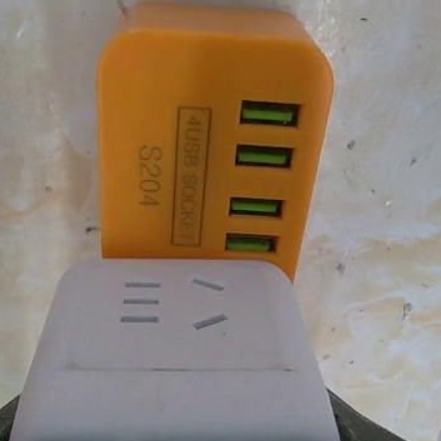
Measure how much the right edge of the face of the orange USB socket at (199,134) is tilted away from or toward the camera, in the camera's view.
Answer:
4 deg away from the camera
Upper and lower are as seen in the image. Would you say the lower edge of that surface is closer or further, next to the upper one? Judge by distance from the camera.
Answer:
further
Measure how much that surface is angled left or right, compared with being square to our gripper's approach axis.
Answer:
3 deg right
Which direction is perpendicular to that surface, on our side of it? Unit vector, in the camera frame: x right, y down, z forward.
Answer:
[0.09, 0.47, -0.88]
